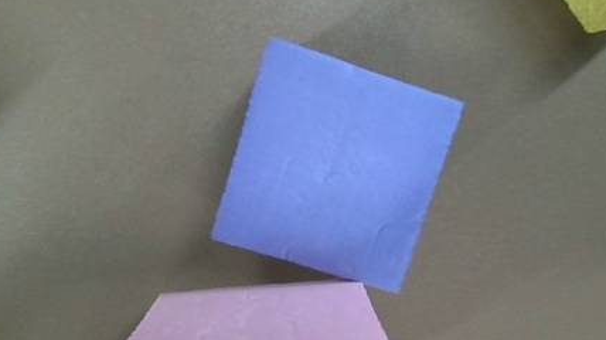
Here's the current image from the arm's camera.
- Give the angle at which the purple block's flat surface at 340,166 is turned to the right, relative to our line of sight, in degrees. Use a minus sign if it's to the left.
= 7
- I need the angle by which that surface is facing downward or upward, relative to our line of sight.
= down by 3°
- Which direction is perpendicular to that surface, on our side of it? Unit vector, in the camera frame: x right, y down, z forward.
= [0.06, 0.06, -1.00]
